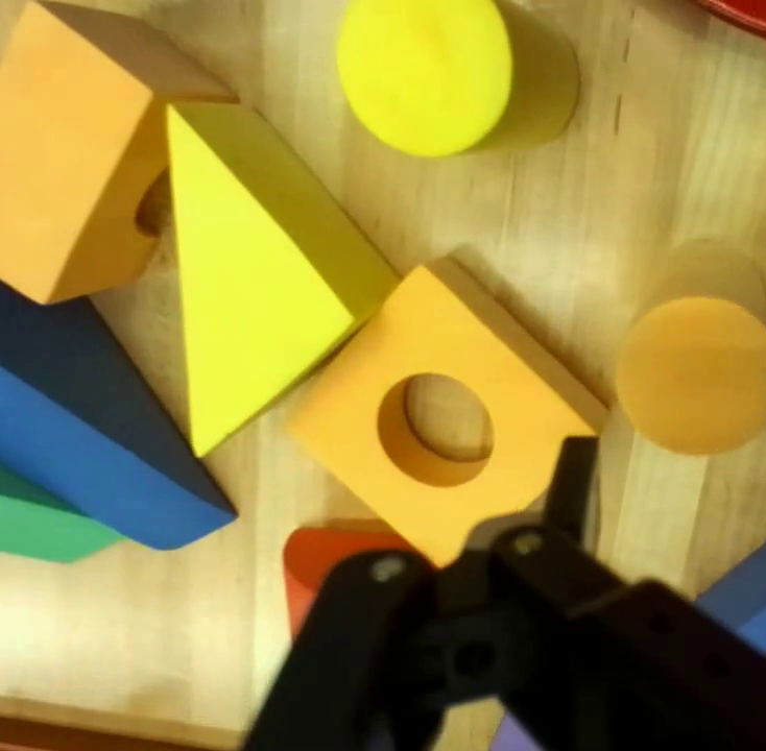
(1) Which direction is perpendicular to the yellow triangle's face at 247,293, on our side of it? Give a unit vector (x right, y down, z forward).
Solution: [-0.43, 0.30, -0.85]
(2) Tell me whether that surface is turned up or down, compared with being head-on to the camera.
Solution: down
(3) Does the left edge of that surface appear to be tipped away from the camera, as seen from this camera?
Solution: yes
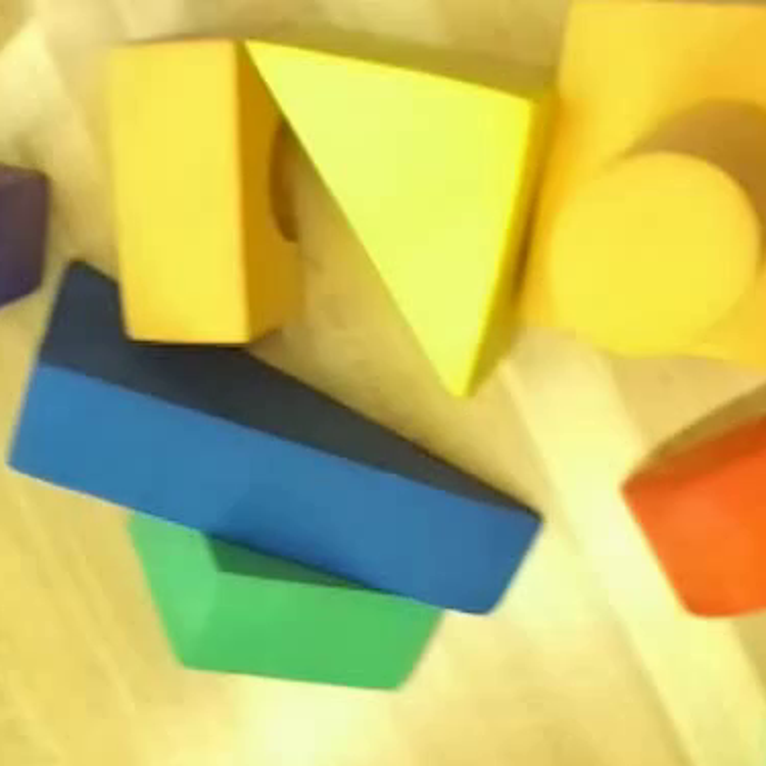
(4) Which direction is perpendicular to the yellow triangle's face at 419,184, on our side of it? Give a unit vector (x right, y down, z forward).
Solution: [-0.39, 0.28, -0.88]
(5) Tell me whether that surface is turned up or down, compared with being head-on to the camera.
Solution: down
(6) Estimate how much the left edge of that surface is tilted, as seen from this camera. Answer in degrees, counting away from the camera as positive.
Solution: 22
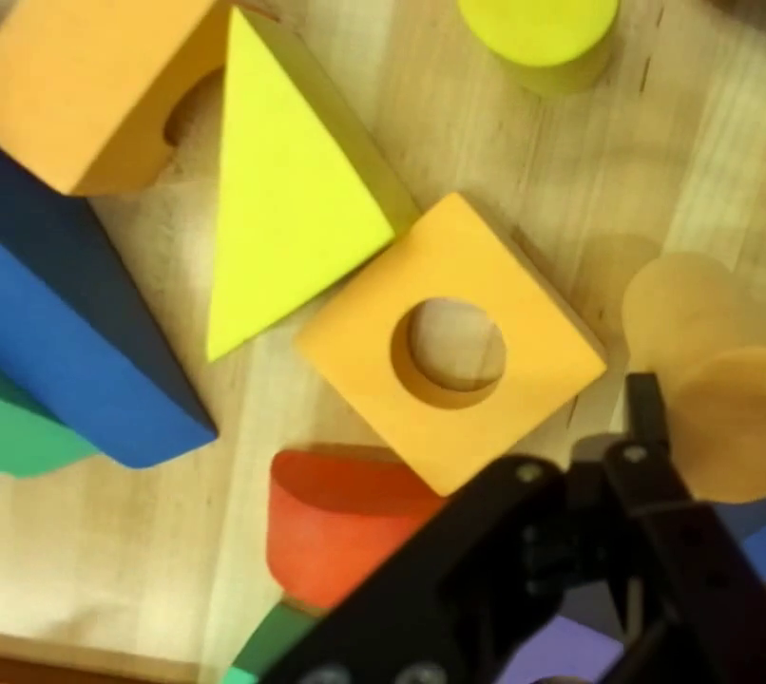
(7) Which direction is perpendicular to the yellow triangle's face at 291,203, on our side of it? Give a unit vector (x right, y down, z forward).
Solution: [-0.31, 0.25, -0.92]
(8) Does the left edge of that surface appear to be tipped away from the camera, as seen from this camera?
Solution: yes
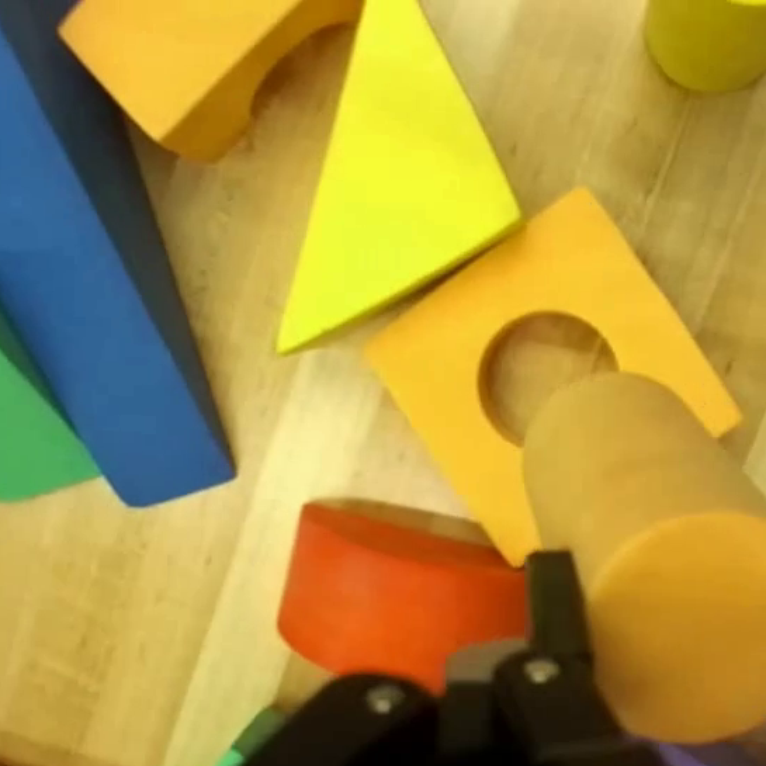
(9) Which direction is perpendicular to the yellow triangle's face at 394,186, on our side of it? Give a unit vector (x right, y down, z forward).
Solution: [-0.22, 0.03, -0.97]
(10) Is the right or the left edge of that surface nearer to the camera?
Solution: right
